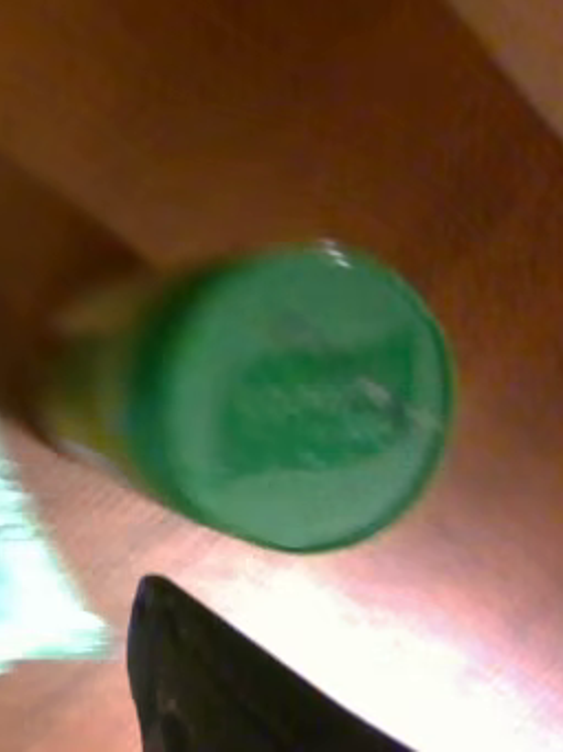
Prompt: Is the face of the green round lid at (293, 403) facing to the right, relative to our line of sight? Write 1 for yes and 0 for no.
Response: 1

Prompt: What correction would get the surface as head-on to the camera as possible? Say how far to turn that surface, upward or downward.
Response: Turn it 8° up

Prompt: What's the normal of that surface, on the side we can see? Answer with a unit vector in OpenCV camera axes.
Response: (0.59, 0.08, -0.80)

